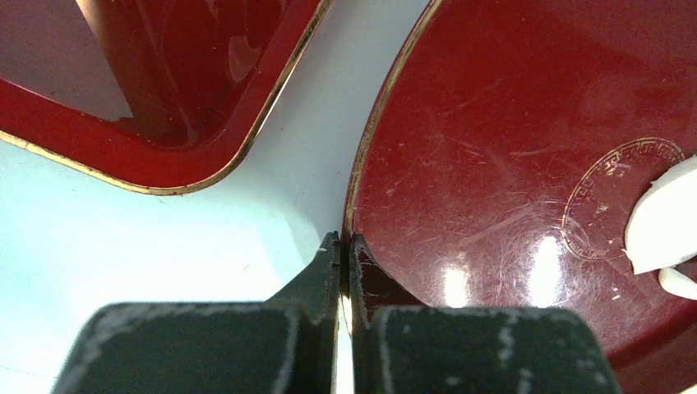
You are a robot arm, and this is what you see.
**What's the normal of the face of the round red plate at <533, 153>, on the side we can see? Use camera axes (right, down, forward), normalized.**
[0.24, 0.41, -0.88]

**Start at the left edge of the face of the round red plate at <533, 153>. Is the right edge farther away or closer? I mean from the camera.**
Farther away

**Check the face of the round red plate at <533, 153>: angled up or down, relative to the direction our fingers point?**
Up

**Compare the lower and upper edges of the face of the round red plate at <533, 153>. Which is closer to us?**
Upper

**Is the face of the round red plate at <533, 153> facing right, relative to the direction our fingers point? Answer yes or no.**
Yes

